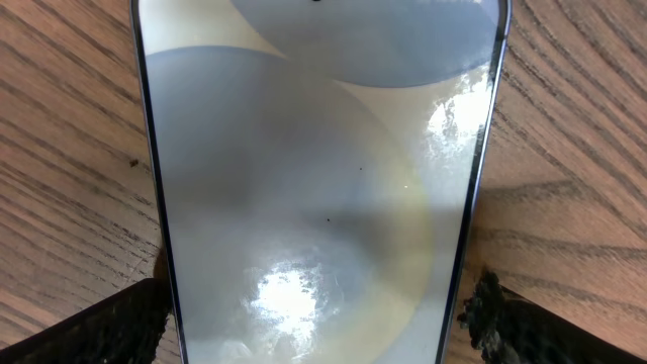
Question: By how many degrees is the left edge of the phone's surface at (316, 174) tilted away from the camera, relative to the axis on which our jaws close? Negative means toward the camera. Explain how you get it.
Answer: Normal (right, down, forward): x=-0.01, y=0.33, z=-0.94
Line between the fingertips: x=1.00, y=0.01, z=0.00
Result: 0

